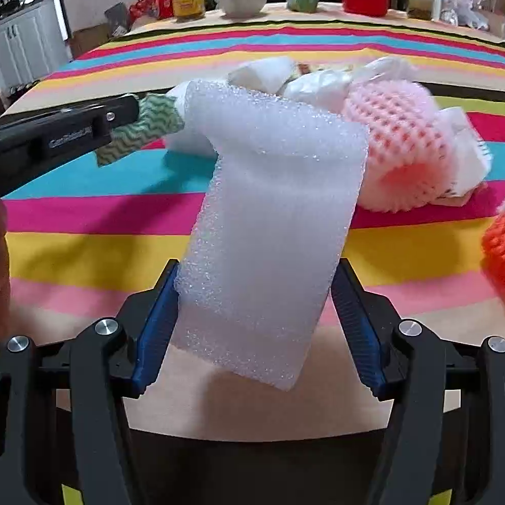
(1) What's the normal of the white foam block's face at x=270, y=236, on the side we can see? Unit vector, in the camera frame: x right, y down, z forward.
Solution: [-0.17, 0.07, -0.98]
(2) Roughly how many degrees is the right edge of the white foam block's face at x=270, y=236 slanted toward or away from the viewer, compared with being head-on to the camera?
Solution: toward by 6°
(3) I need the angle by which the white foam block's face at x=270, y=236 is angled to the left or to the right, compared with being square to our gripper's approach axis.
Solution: left by 9°
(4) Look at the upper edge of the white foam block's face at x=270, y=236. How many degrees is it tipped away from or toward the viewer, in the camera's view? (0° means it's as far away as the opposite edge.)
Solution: toward by 1°
